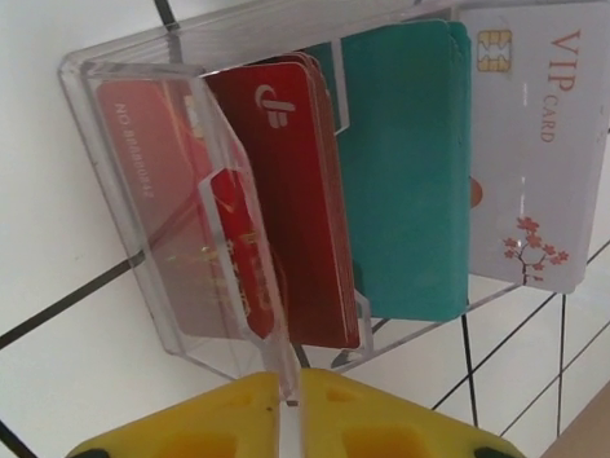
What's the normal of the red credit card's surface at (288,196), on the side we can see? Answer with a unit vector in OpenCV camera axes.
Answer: x=-0.17, y=0.57, z=-0.80
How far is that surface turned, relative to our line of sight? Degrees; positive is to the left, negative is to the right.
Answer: 13
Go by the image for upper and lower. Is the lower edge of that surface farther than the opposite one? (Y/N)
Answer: Y
